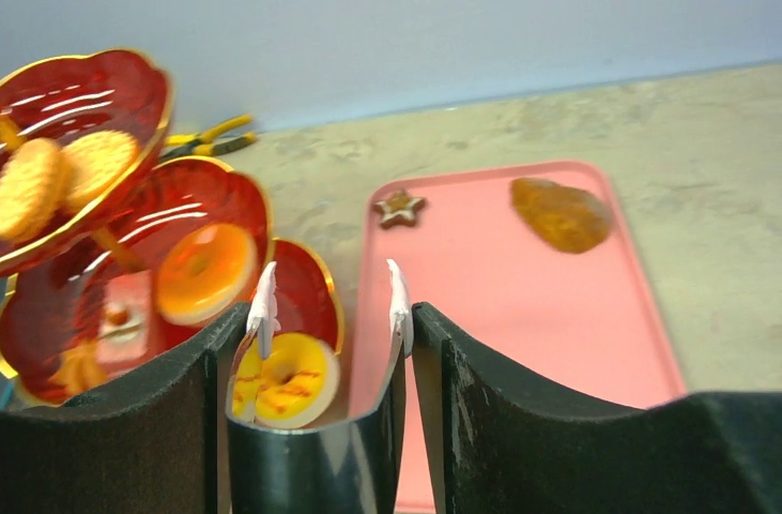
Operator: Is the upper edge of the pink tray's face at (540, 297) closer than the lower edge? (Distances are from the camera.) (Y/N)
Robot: N
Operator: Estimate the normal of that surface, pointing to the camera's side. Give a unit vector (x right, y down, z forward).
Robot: [-0.17, -0.61, -0.77]
